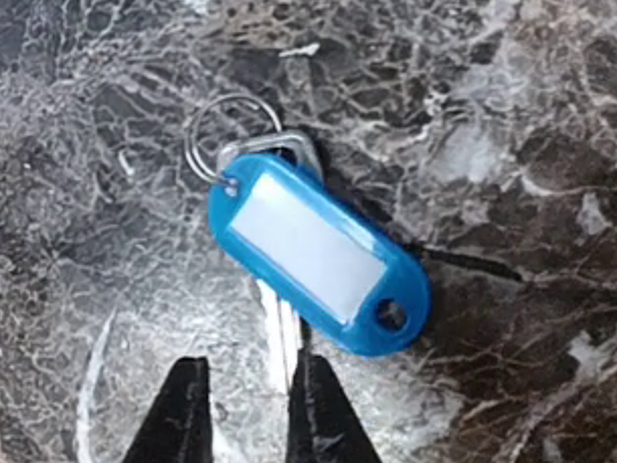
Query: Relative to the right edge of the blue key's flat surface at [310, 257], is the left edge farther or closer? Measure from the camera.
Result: Farther.
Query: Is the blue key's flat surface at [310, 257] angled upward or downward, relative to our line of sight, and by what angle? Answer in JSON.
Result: {"direction": "down", "degrees": 7}
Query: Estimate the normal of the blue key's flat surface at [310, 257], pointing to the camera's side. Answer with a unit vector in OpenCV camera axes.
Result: (-0.42, 0.08, -0.90)
